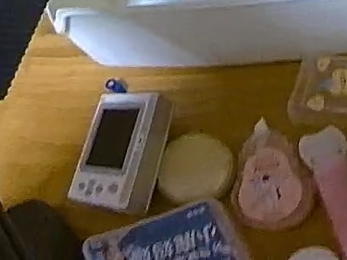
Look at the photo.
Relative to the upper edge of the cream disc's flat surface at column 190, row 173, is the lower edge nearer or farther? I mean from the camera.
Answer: nearer
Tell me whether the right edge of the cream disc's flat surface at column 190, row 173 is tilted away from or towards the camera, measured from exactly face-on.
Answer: towards the camera
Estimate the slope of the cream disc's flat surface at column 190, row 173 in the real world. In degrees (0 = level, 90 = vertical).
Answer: 1°
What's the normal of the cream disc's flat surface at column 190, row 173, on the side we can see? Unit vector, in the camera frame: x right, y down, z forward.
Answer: (-0.36, -0.40, -0.84)
